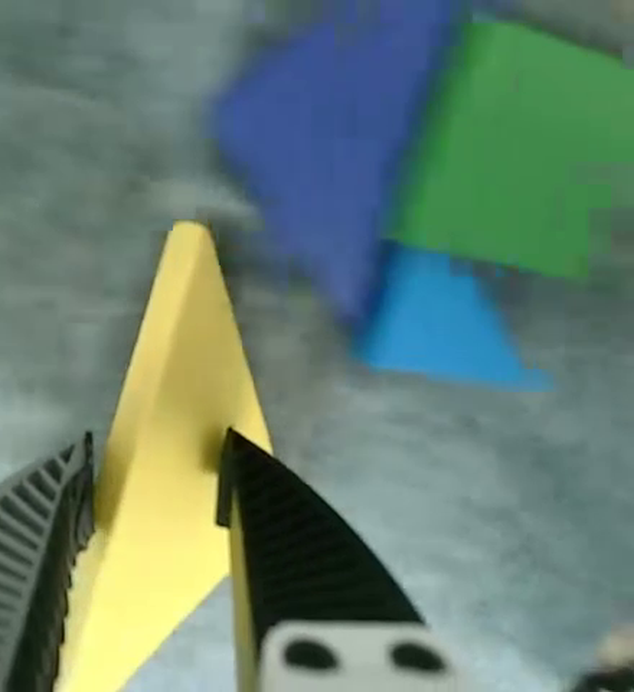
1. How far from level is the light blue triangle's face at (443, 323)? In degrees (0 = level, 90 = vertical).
4 deg
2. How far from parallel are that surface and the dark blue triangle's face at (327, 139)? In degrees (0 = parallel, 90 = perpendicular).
5 deg
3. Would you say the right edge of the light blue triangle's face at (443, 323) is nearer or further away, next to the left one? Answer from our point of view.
further away
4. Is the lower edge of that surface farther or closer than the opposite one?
farther
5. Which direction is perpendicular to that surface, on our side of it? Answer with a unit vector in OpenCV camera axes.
[0.37, 0.44, -0.82]
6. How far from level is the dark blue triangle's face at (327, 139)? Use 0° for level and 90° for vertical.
1 deg
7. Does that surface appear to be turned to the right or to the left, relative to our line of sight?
right
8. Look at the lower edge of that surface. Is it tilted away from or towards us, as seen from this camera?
away
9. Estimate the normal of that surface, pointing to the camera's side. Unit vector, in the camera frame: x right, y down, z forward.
[0.30, 0.45, -0.84]
